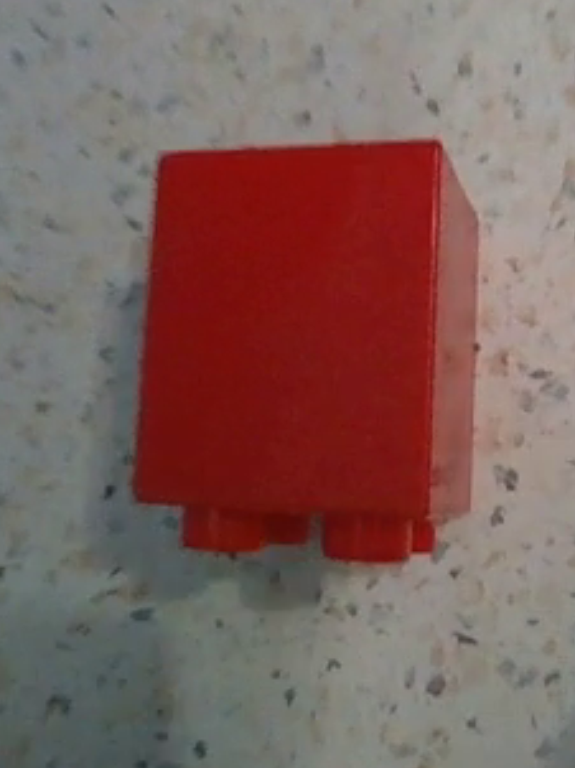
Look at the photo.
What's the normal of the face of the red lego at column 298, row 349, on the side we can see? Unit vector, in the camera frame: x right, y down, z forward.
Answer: (-0.29, -0.08, -0.95)
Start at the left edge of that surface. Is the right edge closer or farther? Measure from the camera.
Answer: closer
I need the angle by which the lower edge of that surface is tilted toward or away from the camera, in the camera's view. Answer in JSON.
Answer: {"direction": "toward", "degrees": 7}
